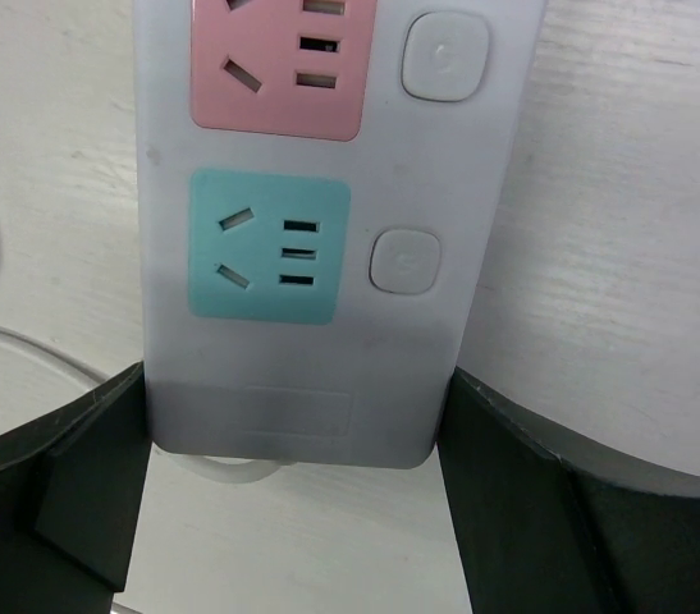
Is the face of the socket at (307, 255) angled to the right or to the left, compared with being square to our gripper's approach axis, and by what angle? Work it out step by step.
Normal (right, down, forward): [0.06, 0.37, -0.93]
Fingers: [-0.06, -0.76, 0.65]
Result: 2° left
